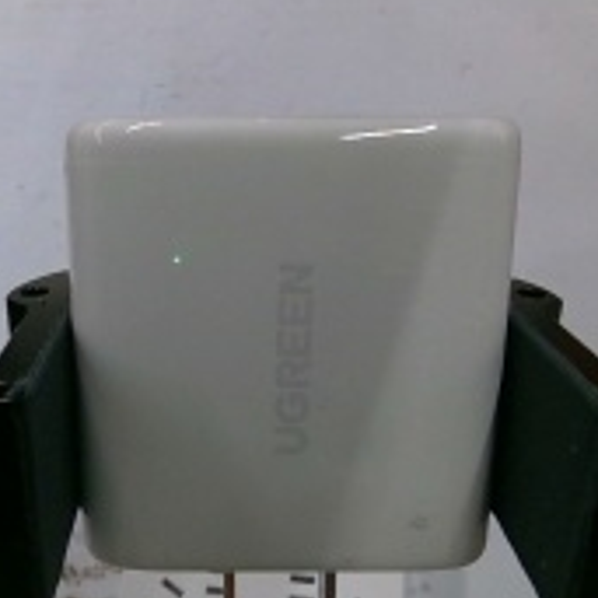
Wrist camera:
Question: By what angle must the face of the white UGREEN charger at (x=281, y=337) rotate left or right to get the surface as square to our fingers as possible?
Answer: turn it 2 degrees right

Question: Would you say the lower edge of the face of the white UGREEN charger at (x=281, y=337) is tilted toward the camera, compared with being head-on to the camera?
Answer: no

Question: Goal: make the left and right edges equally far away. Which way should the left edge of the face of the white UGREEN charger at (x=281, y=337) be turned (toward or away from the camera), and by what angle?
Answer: turn it 3 degrees away from the camera

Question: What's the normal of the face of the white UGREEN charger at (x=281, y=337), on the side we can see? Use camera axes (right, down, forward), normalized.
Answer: x=0.08, y=0.21, z=-0.98

